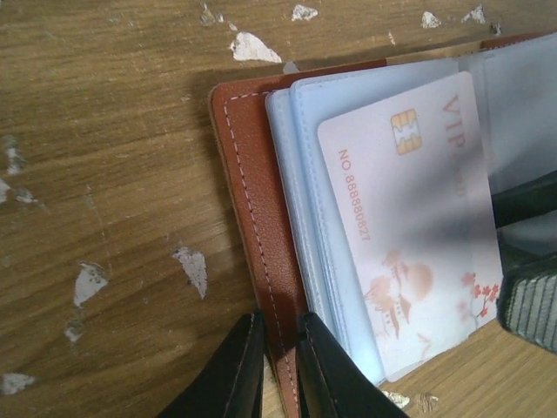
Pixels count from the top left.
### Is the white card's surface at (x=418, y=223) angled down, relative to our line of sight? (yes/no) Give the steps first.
Normal (right, down, forward): [0.35, 0.14, -0.93]
Result: yes

